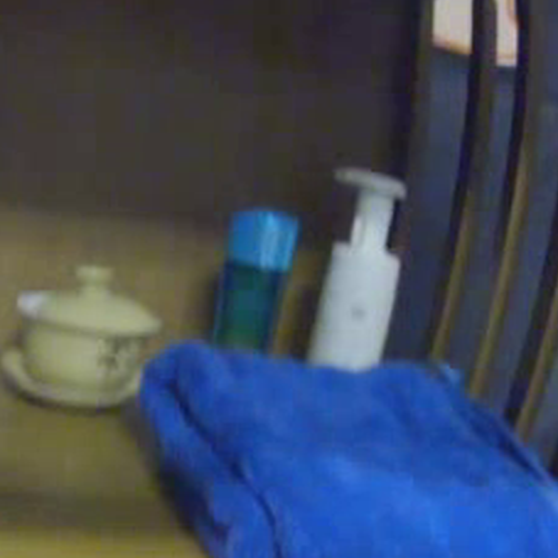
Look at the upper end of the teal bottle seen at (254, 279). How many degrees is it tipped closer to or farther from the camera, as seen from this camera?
closer by 11 degrees
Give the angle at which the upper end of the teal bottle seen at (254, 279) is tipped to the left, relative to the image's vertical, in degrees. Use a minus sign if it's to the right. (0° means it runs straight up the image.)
-12
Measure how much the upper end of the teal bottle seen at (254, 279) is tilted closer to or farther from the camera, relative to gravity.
closer by 2 degrees
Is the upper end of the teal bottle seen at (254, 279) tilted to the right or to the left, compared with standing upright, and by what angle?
0 degrees
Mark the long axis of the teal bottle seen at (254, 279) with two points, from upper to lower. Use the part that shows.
(269, 208) and (239, 350)
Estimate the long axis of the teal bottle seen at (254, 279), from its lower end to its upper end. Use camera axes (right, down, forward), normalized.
(0.21, -0.96, -0.18)
